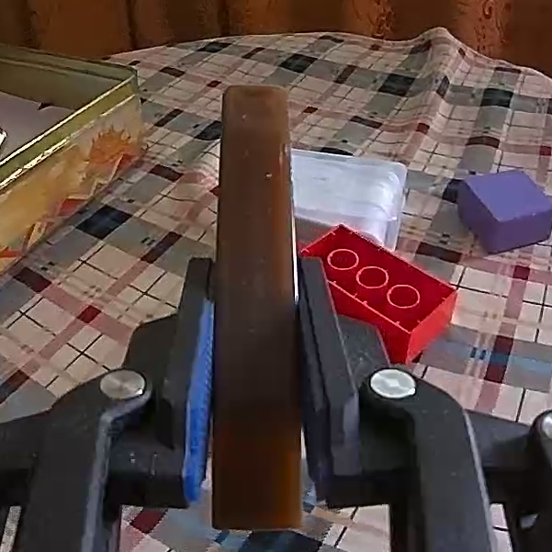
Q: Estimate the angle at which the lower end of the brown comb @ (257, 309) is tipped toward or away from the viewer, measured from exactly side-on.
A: toward by 20°
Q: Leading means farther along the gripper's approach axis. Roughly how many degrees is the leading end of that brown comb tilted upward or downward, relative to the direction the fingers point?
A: up by 40°
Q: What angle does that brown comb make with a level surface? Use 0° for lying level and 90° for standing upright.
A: 26°
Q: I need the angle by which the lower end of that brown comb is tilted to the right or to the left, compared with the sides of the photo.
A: left by 1°
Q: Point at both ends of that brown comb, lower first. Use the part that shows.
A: (254, 530) and (259, 85)
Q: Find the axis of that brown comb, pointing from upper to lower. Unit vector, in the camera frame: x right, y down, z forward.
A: x=0.01, y=0.94, z=-0.35
